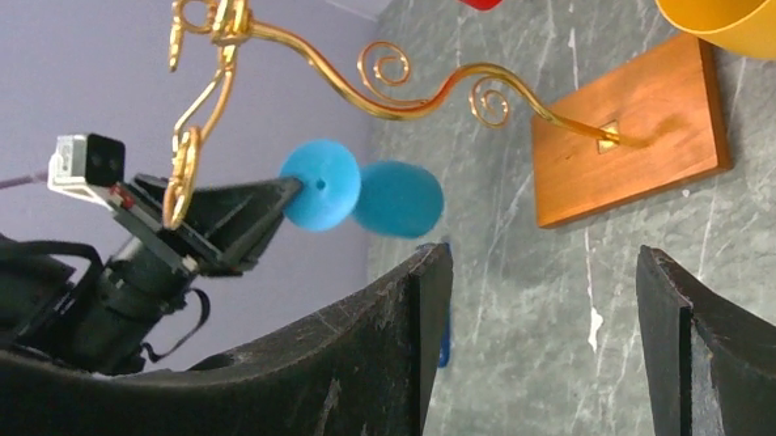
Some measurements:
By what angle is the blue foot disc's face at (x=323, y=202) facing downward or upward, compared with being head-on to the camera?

7° up.

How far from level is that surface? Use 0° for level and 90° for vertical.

38°.

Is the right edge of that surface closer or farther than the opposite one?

Closer.

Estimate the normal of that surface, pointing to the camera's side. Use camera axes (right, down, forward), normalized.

[-0.47, -0.08, -0.88]

